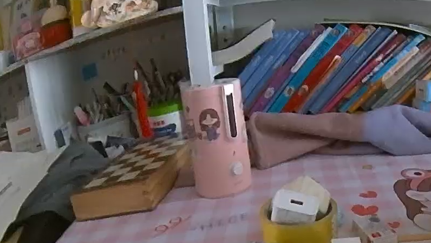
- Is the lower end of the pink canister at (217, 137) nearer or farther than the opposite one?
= Farther.
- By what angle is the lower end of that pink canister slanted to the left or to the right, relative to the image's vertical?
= Right by 6°.
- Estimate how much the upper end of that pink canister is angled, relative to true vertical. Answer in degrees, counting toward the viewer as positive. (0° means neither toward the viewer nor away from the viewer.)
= 0
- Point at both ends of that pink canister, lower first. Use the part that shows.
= (225, 197) and (211, 77)
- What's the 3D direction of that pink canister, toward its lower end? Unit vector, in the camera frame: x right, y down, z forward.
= (0.13, 0.97, 0.21)
